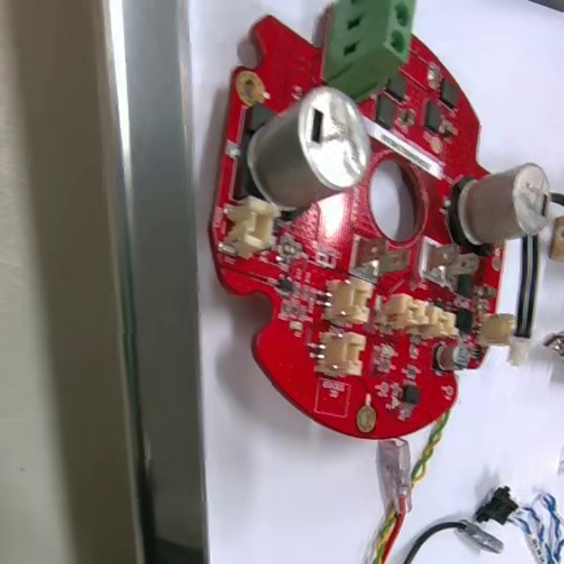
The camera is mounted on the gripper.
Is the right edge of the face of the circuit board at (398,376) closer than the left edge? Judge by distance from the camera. no
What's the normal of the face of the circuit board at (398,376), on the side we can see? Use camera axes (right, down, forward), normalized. x=0.58, y=-0.07, z=-0.81
